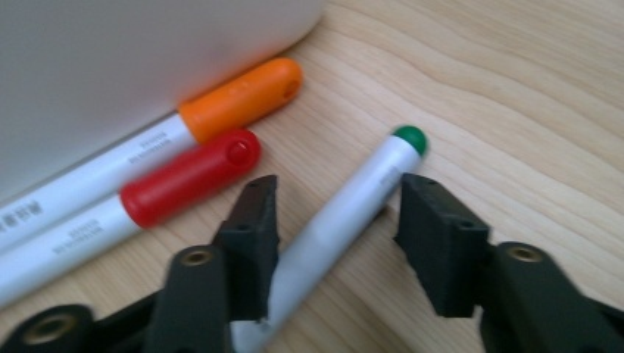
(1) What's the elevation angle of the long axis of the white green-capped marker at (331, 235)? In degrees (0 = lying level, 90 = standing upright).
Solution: 2°
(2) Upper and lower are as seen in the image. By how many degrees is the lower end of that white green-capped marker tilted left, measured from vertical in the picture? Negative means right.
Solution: 39
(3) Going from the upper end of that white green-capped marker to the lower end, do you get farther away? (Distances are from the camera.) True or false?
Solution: false
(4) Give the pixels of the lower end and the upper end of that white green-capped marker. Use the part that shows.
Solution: (236, 352) and (417, 127)
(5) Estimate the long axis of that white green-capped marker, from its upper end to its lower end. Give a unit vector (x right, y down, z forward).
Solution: [-0.64, 0.74, -0.23]
